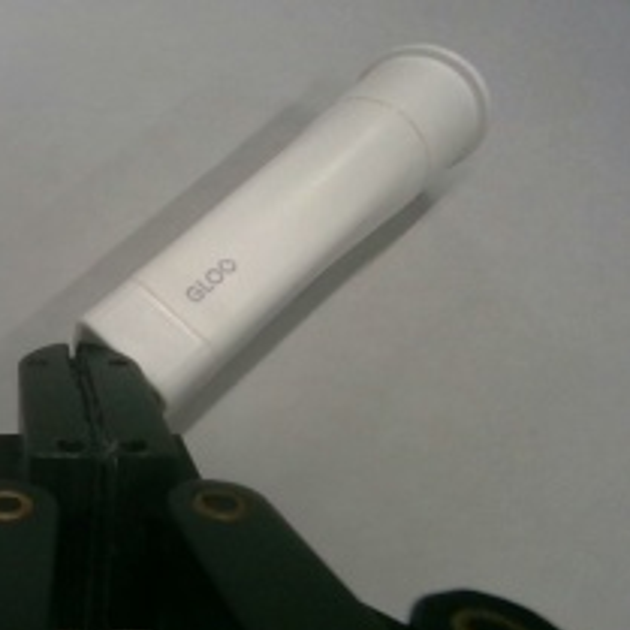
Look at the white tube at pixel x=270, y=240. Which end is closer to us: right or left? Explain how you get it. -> Ends: left x=114, y=378; right x=469, y=65
Axis, right to left (right, down, forward): [-0.60, 0.61, -0.52]
Result: The left end
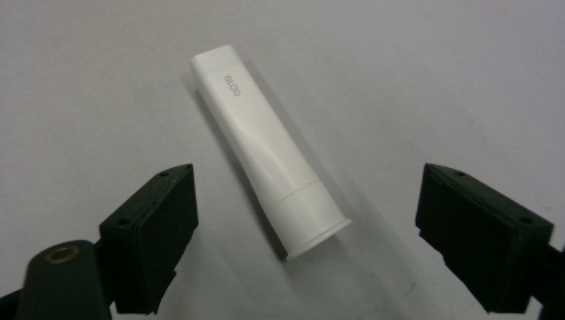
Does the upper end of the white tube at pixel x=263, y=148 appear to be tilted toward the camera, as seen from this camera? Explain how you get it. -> Ends: upper x=206, y=49; lower x=318, y=243
Axis, lower to upper (right, down, forward): [-0.49, -0.83, 0.28]
Result: No
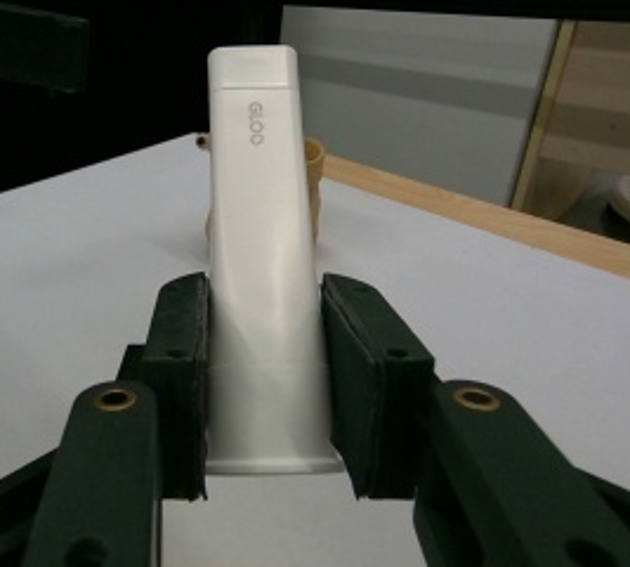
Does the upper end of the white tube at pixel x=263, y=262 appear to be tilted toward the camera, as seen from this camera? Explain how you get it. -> Ends: upper x=250, y=45; lower x=276, y=473
Axis, lower to upper (right, down, forward): [-0.09, -0.94, 0.32]
Result: No
